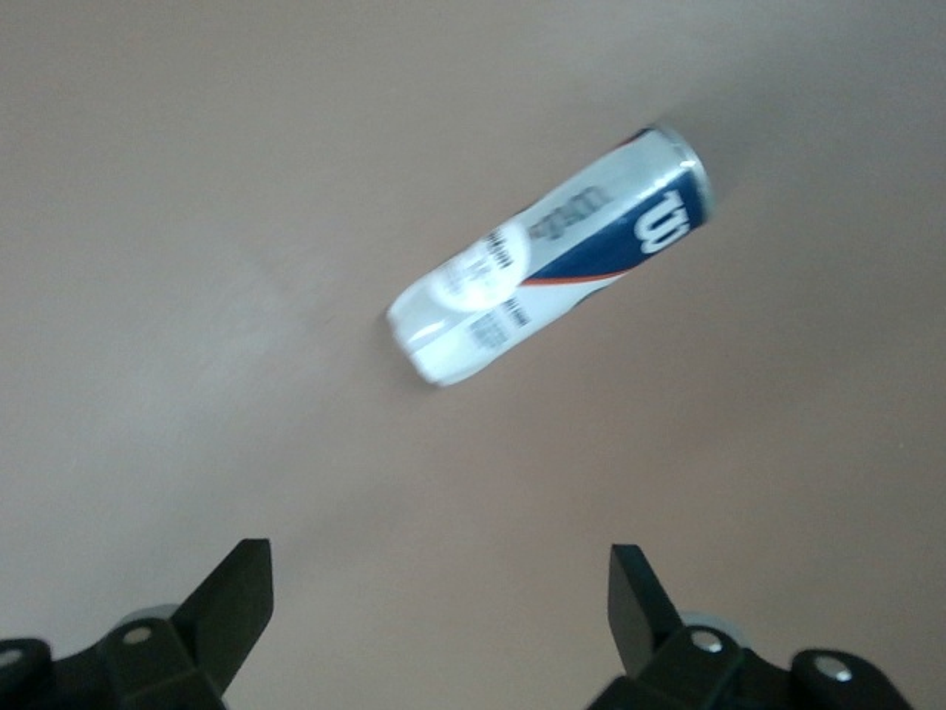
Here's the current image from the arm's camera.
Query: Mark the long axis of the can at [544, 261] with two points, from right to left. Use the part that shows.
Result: [697, 155] and [406, 356]
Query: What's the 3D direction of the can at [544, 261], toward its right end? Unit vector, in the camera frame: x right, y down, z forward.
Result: x=0.82, y=-0.56, z=-0.12
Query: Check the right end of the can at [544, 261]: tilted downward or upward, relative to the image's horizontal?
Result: up
